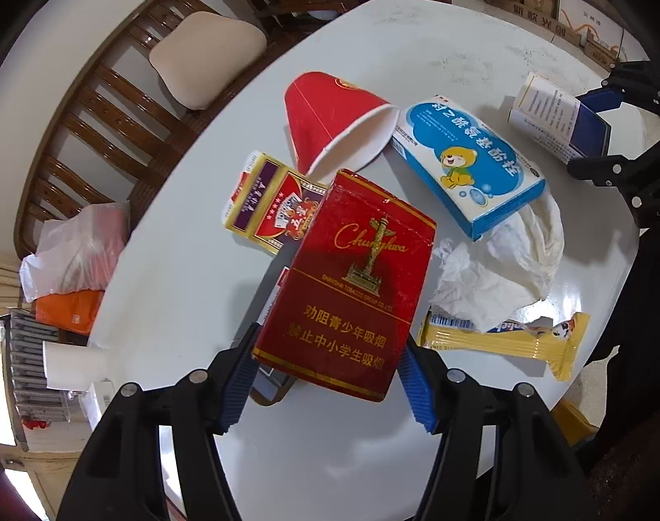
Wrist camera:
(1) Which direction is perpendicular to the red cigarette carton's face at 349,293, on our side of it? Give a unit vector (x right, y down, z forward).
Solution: x=0.29, y=-0.24, z=-0.93
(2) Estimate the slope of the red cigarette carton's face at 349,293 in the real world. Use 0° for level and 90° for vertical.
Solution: 38°
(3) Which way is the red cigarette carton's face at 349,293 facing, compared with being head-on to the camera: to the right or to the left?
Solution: right
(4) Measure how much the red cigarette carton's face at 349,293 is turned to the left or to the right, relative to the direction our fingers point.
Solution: 17° right
